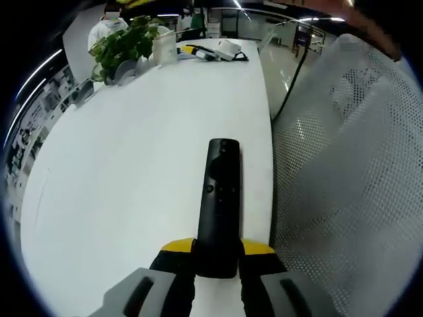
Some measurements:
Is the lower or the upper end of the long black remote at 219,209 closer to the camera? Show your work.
Ends: upper 223,138; lower 213,278
Axis, lower to upper (right, down, forward): [0.09, -0.89, 0.45]
Result: the lower end
